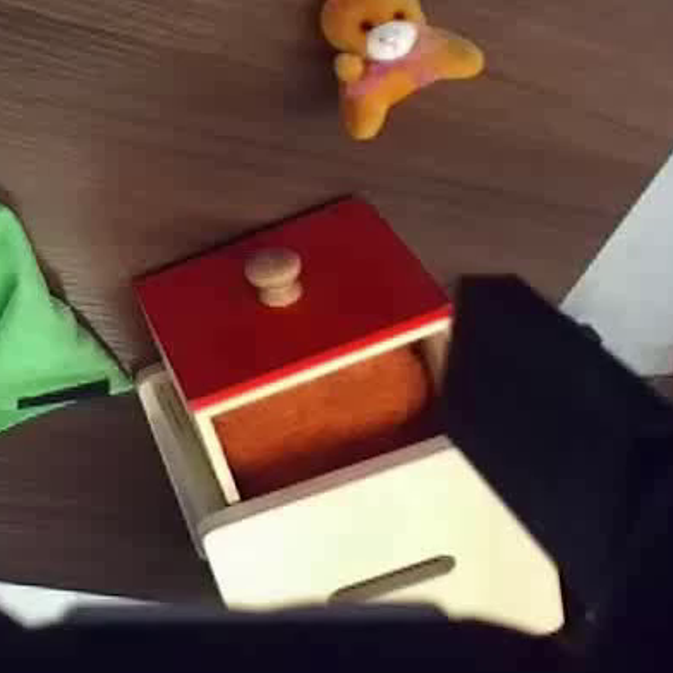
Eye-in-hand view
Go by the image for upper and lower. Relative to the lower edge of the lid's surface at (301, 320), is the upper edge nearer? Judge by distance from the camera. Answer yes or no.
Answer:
no
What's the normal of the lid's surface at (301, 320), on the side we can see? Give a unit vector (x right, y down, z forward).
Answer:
(-0.18, -0.68, -0.71)
